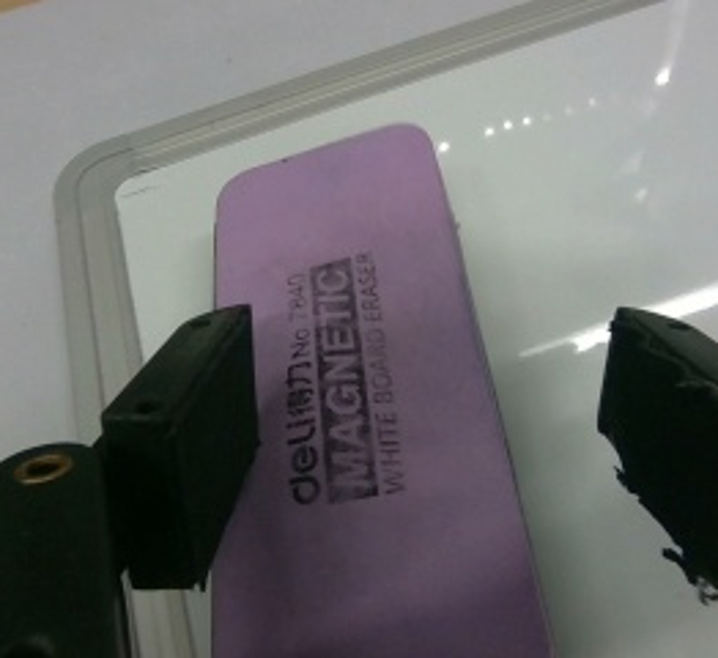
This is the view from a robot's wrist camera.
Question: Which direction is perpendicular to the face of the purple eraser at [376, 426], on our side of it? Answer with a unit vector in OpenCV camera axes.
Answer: x=-0.23, y=-0.48, z=-0.85

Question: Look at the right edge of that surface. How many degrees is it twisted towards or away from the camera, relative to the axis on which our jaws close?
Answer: 12° towards the camera

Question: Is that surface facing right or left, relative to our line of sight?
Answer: left

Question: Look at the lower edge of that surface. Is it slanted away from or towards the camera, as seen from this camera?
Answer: towards the camera

